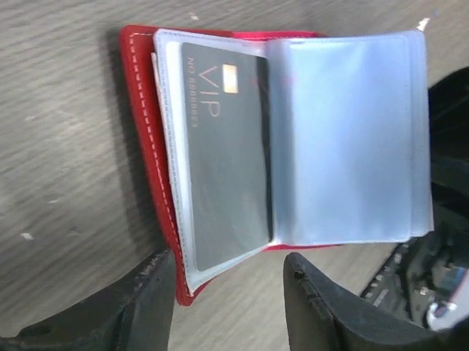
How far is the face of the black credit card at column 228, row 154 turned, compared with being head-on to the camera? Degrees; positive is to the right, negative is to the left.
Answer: 45
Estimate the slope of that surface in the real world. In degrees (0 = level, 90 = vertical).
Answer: 3 degrees
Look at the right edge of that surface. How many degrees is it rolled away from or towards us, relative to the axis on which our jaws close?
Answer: Away from us by 46 degrees
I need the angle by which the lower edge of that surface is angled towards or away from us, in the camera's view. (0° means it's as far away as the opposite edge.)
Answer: Away from us by 1 degree
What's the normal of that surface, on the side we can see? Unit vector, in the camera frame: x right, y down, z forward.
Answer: x=0.72, y=0.05, z=-0.69
